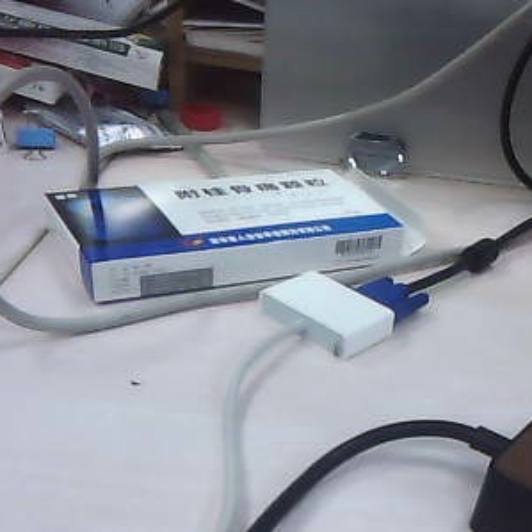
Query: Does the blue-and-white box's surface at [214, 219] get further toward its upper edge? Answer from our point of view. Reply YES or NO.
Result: YES
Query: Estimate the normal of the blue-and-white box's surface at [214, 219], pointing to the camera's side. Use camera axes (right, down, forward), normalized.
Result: [0.06, -0.89, -0.45]
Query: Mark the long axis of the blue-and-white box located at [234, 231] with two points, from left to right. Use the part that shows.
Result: [57, 253] and [403, 210]
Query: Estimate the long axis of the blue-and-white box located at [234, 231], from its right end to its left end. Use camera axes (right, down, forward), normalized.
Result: [-0.91, 0.14, -0.40]
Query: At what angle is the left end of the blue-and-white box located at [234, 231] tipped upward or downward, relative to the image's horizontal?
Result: 7° downward
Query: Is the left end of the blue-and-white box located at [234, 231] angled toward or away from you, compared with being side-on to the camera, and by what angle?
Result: 23° toward me
